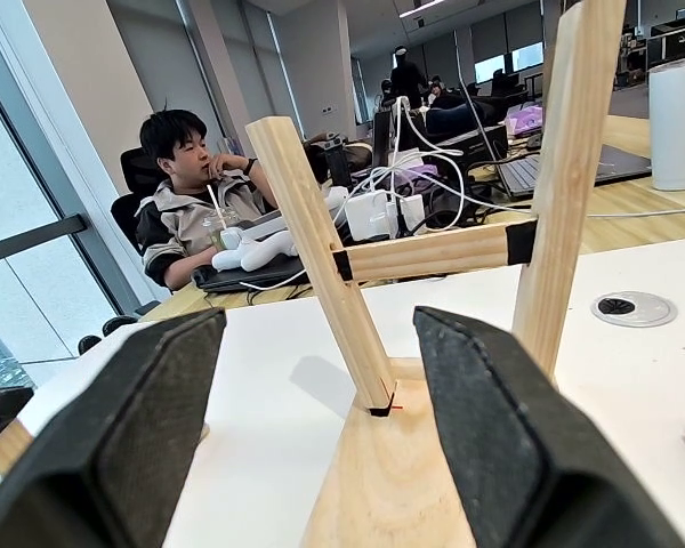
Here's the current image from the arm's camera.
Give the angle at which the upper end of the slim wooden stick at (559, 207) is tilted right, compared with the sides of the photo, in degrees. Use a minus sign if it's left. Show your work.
Ends: upper (590, 0); lower (529, 373)
Result: 9
